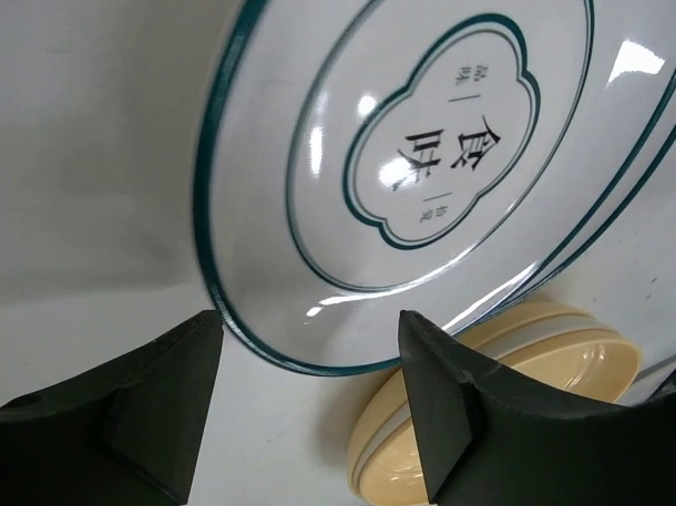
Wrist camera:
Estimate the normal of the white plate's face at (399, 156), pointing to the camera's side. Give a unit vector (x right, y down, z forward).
[0.43, 0.58, -0.69]
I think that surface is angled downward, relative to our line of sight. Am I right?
yes
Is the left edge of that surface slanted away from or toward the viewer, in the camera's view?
toward
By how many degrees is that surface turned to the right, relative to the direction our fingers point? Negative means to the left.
24
